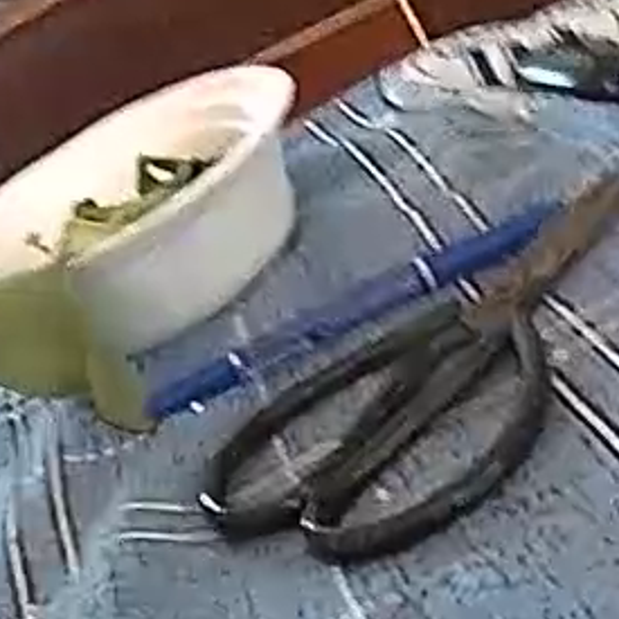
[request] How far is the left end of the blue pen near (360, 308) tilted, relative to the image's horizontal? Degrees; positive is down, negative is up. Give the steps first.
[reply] Ends: left (150, 412); right (571, 210)
Result: 26
